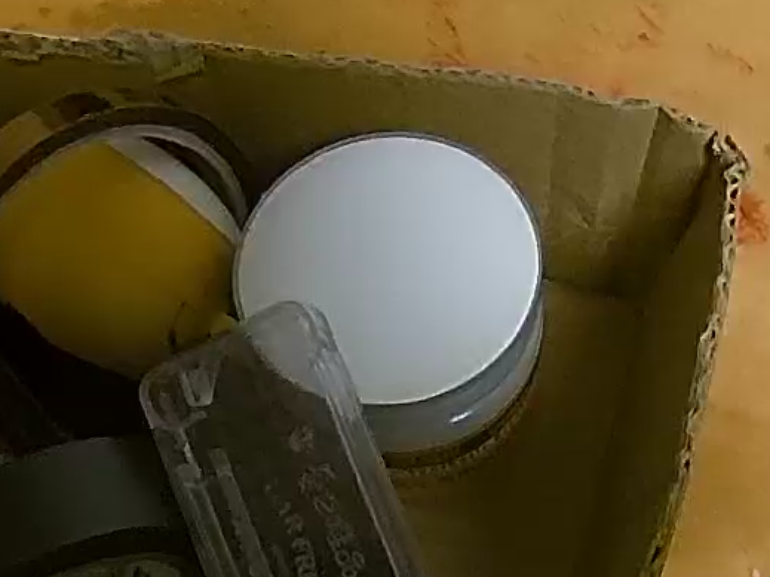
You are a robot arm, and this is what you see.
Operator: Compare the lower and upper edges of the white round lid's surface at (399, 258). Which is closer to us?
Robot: Lower
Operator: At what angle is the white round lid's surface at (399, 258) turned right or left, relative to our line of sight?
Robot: 7° left
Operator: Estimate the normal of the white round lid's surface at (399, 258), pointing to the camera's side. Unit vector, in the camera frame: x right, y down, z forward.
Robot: (-0.12, -0.42, -0.90)
